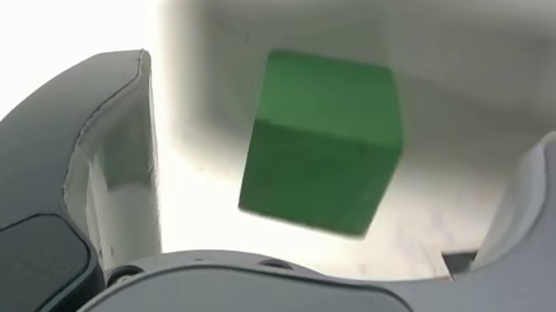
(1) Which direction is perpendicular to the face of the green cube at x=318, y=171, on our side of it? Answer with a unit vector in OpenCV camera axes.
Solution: (-0.11, 0.66, -0.74)
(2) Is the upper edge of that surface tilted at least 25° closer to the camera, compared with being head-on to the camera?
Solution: yes
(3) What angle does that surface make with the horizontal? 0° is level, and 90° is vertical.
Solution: 1°
